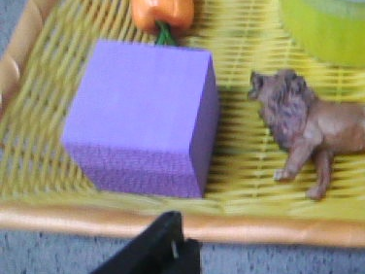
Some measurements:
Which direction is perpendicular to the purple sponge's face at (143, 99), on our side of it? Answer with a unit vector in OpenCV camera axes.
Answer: [-0.15, -0.46, -0.87]
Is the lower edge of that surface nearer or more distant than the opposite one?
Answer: nearer
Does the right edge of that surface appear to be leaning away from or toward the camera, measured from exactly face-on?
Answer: toward the camera
